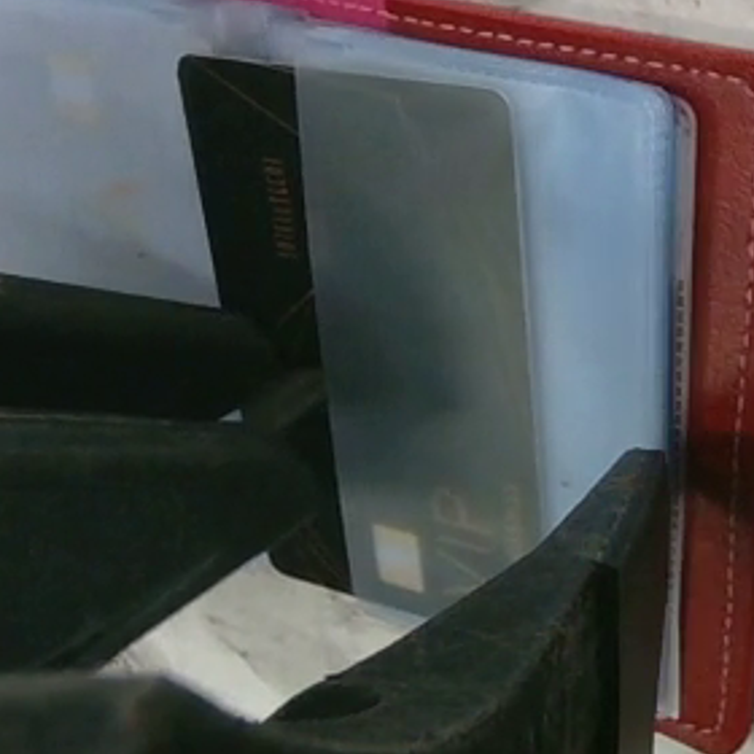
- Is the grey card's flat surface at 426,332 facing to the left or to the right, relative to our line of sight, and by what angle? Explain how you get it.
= Normal (right, down, forward): x=-0.62, y=0.42, z=-0.67
Result: left by 40°
